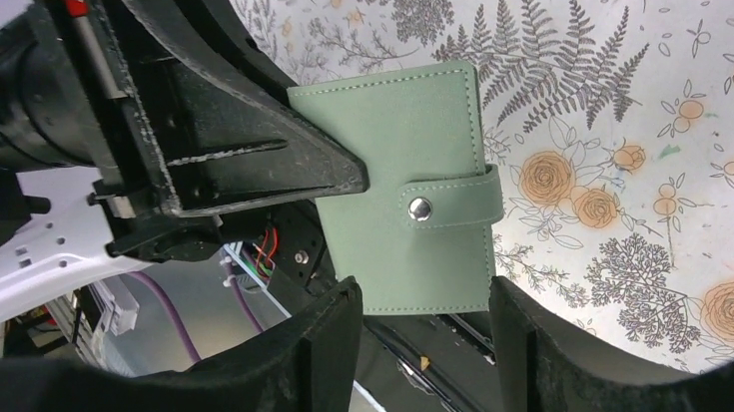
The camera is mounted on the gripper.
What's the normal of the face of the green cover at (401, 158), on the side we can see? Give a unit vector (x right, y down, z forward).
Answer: [-0.32, 0.30, -0.90]
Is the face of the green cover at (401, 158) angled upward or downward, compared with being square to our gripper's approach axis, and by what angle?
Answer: 29 deg up
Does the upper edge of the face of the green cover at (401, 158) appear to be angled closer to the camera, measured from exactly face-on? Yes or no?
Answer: yes
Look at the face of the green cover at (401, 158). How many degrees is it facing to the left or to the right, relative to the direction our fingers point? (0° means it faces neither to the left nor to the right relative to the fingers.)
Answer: 12 deg left
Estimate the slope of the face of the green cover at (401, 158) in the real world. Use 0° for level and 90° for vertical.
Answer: 24 deg
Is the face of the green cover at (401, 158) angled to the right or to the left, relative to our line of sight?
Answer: left
